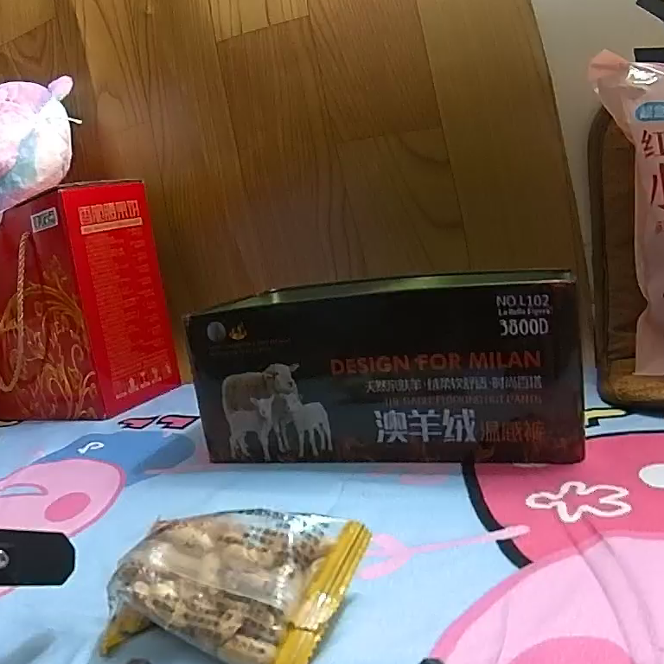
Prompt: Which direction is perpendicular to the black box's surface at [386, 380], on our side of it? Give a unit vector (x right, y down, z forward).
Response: x=-0.33, y=0.17, z=-0.93

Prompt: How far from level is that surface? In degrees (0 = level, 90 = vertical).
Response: 87°.

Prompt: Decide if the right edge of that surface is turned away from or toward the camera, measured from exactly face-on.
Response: Toward the camera.

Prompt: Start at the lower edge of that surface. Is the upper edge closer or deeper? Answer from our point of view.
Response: Closer.

